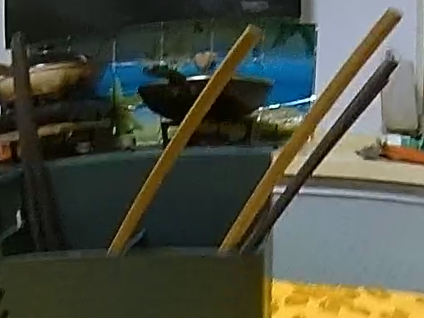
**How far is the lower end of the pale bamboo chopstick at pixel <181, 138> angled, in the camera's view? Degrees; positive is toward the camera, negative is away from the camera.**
-29

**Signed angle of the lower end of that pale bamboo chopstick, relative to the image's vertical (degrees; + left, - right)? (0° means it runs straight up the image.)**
33

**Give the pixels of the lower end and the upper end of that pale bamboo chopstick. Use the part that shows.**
<113, 255> and <257, 28>

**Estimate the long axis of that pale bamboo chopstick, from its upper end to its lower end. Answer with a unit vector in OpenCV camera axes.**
[-0.49, 0.75, 0.45]

